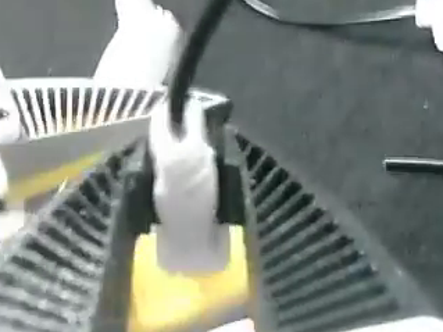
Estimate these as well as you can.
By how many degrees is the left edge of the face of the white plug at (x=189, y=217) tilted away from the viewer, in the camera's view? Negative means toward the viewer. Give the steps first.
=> Normal (right, down, forward): (0.04, 0.62, -0.79)
Result: 0
